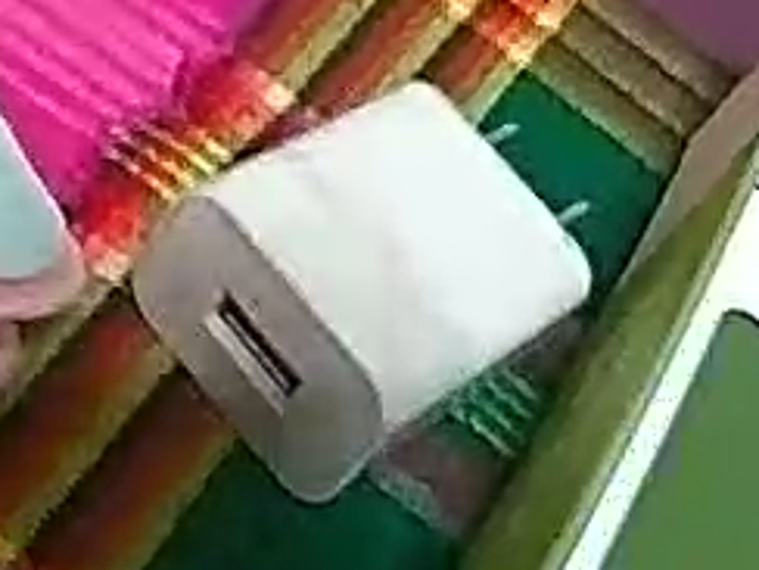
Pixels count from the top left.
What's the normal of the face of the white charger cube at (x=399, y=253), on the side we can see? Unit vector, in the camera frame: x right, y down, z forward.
[0.45, -0.56, -0.69]
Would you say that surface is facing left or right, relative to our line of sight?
Right.
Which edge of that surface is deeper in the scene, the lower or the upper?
The upper edge.
